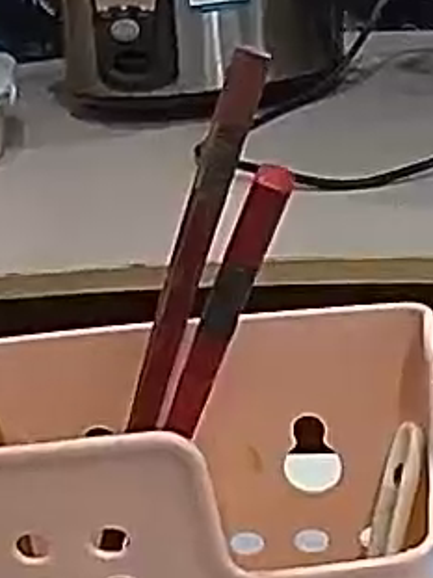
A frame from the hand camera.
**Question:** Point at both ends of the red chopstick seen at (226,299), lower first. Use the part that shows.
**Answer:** (176,434) and (280,165)

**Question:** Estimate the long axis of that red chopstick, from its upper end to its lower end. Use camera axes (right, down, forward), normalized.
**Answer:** [-0.25, 0.70, 0.67]

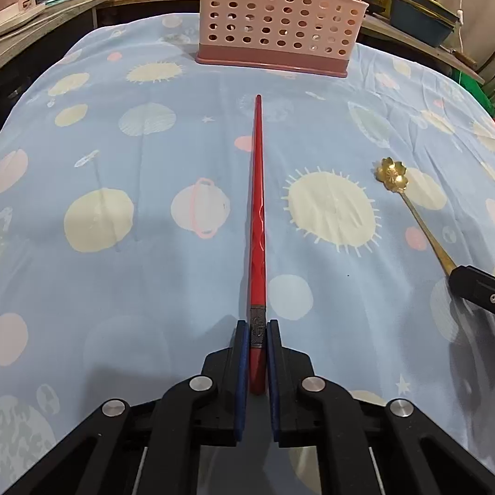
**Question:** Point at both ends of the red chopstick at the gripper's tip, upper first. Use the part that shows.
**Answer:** (258,95) and (257,394)

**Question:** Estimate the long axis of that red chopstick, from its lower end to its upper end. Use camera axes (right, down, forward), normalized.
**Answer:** [0.02, -0.84, 0.55]

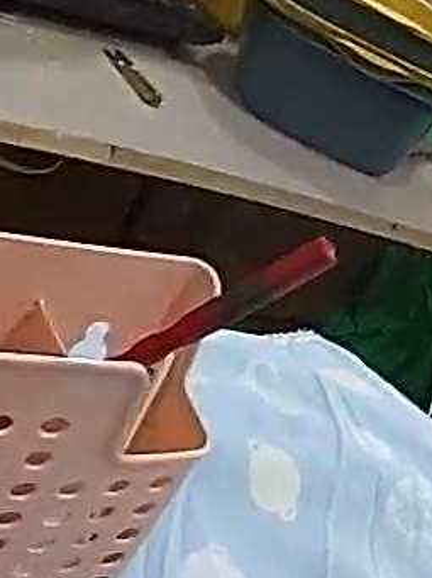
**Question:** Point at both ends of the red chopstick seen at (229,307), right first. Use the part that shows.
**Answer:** (334,247) and (122,365)

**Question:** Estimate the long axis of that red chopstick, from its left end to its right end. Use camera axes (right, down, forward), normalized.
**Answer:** [0.84, -0.45, -0.32]

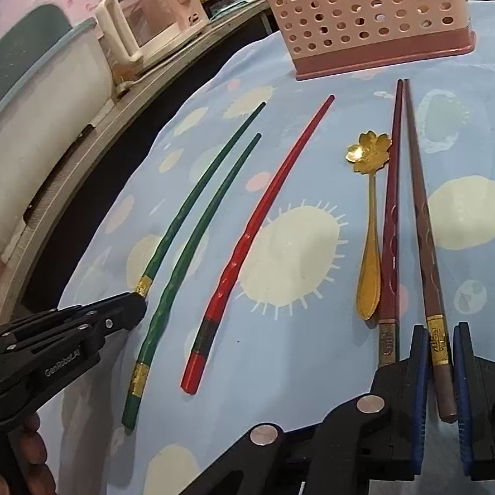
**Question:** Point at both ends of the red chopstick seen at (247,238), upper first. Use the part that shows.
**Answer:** (333,95) and (187,393)

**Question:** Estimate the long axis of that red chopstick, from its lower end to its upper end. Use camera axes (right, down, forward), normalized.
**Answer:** [0.41, -0.81, 0.42]

